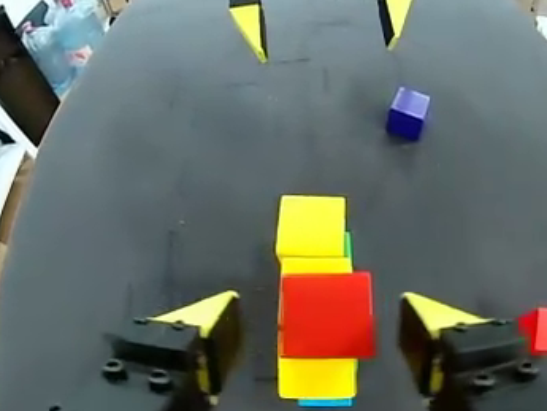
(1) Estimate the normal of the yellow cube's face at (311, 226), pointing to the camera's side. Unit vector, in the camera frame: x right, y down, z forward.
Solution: [-0.11, -0.44, -0.89]
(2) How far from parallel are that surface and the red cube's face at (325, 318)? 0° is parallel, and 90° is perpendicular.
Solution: 10 degrees
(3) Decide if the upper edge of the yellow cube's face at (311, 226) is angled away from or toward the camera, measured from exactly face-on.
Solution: away
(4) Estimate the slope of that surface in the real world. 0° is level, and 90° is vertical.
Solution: 2 degrees
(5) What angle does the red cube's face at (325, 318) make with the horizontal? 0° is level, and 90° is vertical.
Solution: 11 degrees
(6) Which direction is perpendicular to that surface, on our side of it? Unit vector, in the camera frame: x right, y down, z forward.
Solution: [-0.15, -0.27, -0.95]
